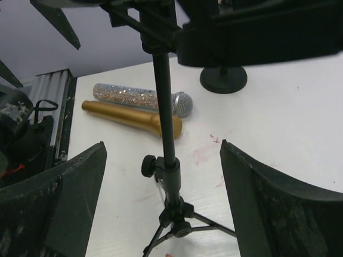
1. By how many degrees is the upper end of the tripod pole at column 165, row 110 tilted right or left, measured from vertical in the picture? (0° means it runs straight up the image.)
left by 5 degrees
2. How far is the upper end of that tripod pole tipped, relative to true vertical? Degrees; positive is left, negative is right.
-4
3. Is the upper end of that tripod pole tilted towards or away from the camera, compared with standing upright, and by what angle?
away by 4 degrees
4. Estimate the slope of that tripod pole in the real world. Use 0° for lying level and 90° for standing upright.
85 degrees
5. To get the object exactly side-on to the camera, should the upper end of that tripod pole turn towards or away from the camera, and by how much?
turn it away from the camera by 42 degrees
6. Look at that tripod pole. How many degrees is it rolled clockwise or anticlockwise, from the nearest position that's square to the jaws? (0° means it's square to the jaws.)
anticlockwise by 2 degrees
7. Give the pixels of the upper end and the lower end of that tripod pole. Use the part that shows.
column 160, row 53 and column 171, row 165
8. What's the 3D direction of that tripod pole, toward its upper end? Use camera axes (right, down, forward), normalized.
[-0.05, -0.72, -0.69]
